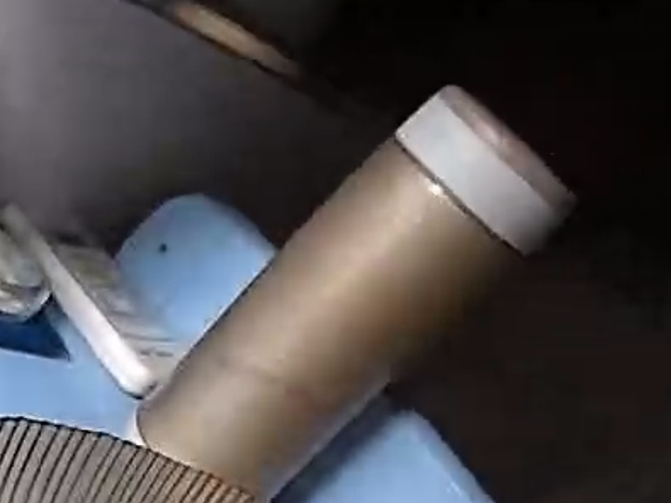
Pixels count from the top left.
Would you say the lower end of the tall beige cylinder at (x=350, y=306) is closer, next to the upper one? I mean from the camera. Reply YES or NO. NO
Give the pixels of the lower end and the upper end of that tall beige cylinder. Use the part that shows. (x=191, y=483) and (x=515, y=136)
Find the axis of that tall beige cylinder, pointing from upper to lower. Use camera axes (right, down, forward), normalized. x=-0.65, y=0.74, z=0.19
